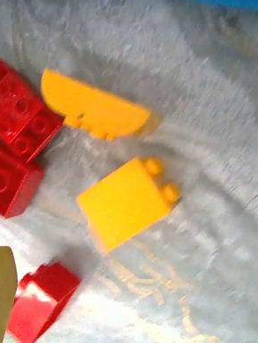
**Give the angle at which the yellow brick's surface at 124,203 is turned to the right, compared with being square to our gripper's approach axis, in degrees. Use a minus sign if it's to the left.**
-15

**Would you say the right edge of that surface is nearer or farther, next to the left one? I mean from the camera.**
Nearer

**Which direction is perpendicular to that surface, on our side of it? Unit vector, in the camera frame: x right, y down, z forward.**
x=-0.25, y=0.04, z=-0.97

